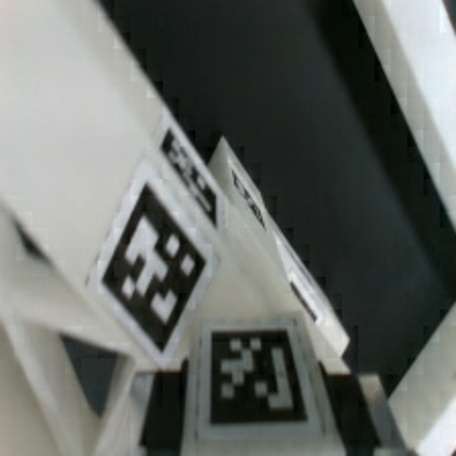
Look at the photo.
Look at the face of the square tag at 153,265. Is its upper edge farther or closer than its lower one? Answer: Closer.
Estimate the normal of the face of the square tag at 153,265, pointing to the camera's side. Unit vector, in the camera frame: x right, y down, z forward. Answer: (0.06, 0.29, -0.95)
